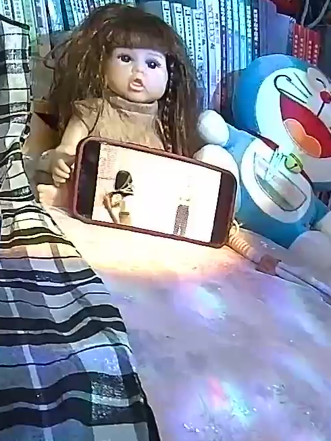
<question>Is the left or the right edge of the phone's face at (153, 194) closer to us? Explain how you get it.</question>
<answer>Normal (right, down, forward): (0.40, 0.16, -0.90)
Result: Left</answer>
